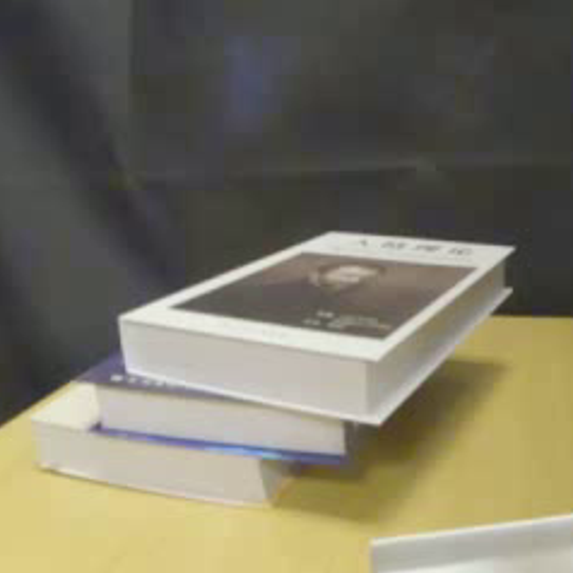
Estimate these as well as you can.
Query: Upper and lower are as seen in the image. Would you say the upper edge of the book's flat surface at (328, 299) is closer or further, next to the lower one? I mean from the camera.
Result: Further.
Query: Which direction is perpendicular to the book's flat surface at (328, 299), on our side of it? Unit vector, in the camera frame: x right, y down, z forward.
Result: [-0.04, -0.95, -0.32]
